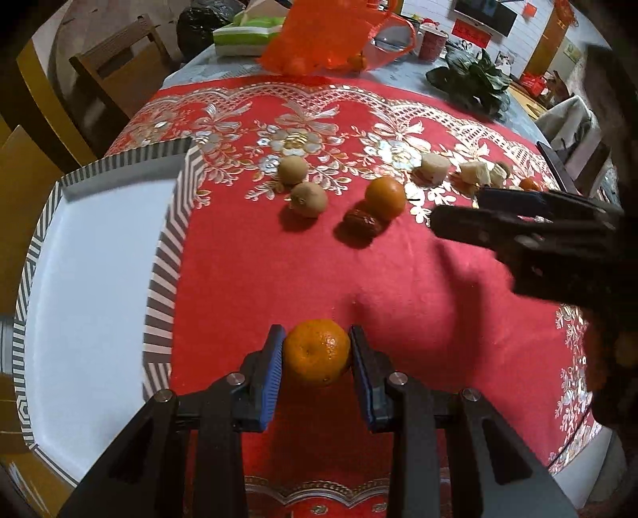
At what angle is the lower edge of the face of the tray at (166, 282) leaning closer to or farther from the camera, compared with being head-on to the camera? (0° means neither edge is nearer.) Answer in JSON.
{"direction": "farther", "degrees": 2}
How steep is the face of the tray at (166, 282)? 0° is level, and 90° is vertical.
88°
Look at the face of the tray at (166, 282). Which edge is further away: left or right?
the right edge
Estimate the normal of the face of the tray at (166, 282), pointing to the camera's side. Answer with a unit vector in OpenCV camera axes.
x=0.99, y=0.01, z=0.10
